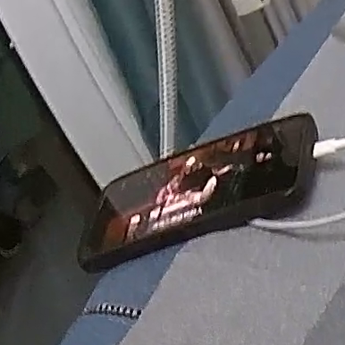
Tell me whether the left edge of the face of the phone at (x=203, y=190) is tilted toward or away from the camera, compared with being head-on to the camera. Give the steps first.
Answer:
Normal (right, down, forward): [-0.49, -0.73, -0.49]
Result: Away.
